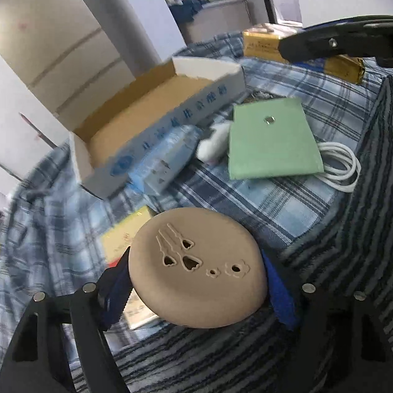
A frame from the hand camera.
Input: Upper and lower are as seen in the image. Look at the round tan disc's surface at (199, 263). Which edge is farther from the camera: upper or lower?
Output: the upper edge
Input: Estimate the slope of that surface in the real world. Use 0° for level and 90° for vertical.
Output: 31°
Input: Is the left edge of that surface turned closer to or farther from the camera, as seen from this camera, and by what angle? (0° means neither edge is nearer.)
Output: 7° closer to the camera
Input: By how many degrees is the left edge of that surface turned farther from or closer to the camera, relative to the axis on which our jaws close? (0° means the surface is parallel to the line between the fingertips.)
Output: 5° closer to the camera
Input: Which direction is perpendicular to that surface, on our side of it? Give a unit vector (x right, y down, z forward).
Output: x=0.09, y=-0.76, z=-0.65
